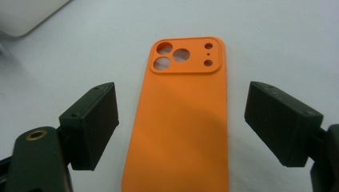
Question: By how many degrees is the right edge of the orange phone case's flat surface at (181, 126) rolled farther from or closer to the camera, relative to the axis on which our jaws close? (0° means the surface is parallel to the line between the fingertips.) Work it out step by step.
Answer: Normal (right, down, forward): x=-0.18, y=-0.46, z=-0.87
Line between the fingertips: x=1.00, y=0.01, z=0.01
Result: closer by 11°

